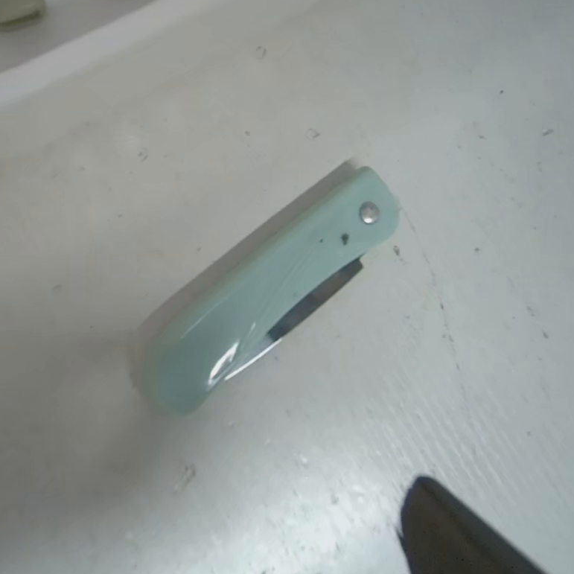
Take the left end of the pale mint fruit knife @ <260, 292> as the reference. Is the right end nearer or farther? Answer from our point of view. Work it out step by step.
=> Ends: right <386, 184>; left <142, 394>
Axis, left to right (right, down, forward): x=0.73, y=-0.62, z=0.27
Result: Farther.
